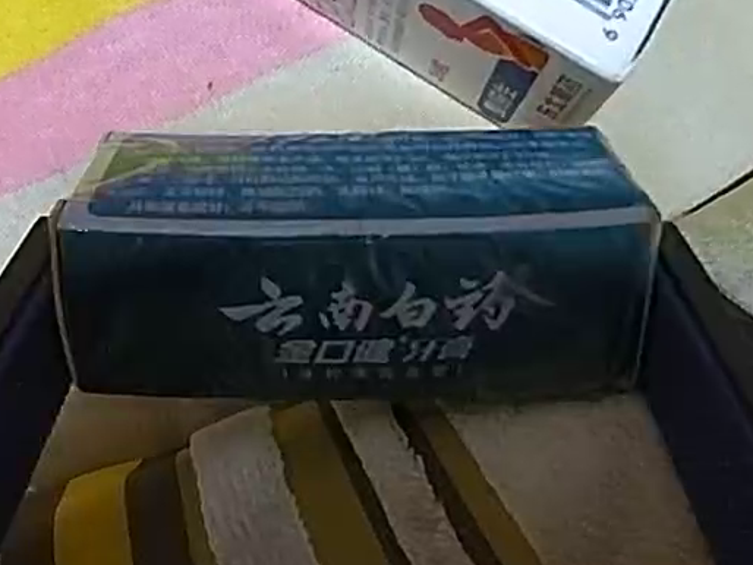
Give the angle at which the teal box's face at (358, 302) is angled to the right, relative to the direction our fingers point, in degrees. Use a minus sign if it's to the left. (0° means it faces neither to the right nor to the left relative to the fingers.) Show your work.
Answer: Normal (right, down, forward): [0.02, 0.44, -0.90]
Fingers: [-0.04, -0.56, 0.83]
Result: -1
